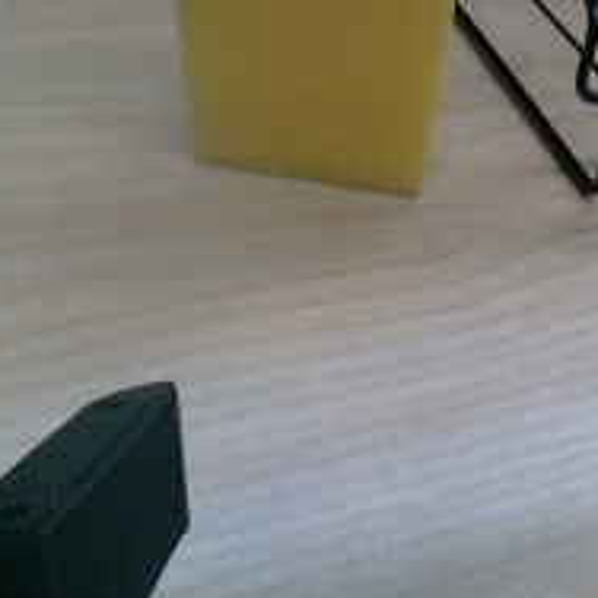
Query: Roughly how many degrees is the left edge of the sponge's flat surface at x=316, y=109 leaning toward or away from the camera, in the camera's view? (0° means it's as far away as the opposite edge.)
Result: Away by 12°
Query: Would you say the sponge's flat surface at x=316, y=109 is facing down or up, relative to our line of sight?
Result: Down
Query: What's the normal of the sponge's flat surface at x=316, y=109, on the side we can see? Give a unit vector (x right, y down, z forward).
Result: [-0.19, 0.72, -0.66]
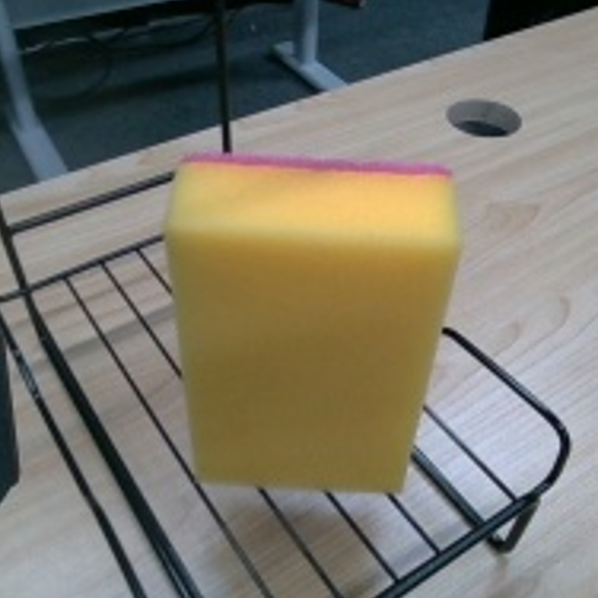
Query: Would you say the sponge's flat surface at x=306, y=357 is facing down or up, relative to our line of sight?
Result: Down
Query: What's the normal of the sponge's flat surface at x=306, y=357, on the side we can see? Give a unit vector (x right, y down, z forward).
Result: [-0.04, 0.67, -0.74]
